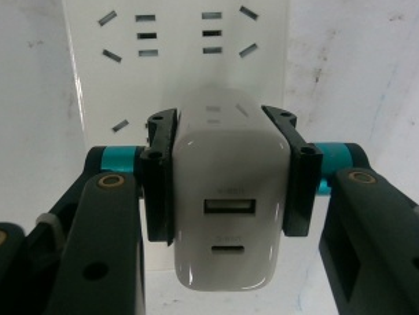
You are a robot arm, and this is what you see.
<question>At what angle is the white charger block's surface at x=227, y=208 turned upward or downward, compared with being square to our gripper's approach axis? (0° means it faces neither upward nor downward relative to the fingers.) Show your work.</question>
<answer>Normal (right, down, forward): [0.05, 0.36, -0.93]
Fingers: [-0.05, -0.33, 0.94]
Result: Downward by 2 degrees.</answer>
